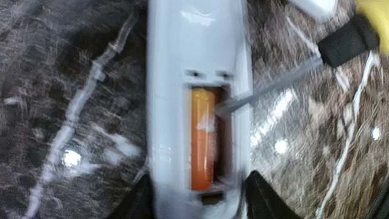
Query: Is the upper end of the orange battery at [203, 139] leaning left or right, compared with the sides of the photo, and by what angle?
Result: right by 1°
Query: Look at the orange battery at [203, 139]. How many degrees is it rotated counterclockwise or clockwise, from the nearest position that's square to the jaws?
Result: clockwise by 2°
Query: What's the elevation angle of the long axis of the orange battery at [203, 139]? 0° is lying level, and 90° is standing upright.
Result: 4°
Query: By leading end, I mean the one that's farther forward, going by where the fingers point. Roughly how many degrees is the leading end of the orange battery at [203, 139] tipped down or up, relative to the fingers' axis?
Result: up by 51°
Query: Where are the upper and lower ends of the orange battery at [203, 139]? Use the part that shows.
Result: [204, 88] and [202, 190]
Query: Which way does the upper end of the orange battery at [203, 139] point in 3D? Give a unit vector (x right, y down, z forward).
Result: x=0.02, y=-1.00, z=0.07
